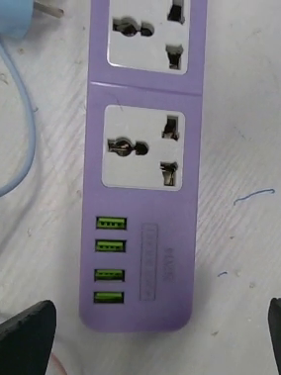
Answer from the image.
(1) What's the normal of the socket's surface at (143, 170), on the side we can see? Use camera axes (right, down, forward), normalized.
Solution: (0.12, -0.15, -0.98)
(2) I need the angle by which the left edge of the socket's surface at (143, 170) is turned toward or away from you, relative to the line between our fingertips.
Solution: toward by 13°
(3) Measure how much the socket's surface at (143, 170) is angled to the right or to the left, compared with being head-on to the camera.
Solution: right by 8°
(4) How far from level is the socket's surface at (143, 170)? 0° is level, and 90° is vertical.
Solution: 4°
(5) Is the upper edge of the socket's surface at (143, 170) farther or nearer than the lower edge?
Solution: farther
